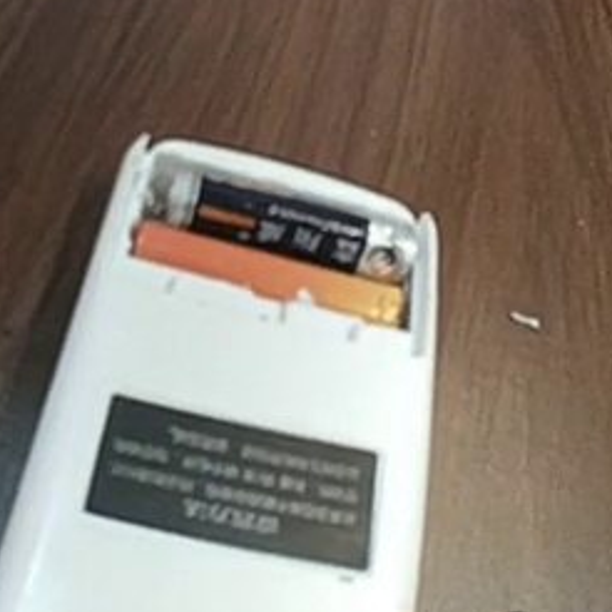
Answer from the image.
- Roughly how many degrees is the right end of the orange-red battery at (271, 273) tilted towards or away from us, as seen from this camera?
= 6° away from us
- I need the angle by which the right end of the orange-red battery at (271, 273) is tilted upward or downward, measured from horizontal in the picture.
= 15° downward
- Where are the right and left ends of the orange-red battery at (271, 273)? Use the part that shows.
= (405, 309) and (136, 236)
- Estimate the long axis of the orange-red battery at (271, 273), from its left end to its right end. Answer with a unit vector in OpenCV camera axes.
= (0.95, 0.26, 0.15)
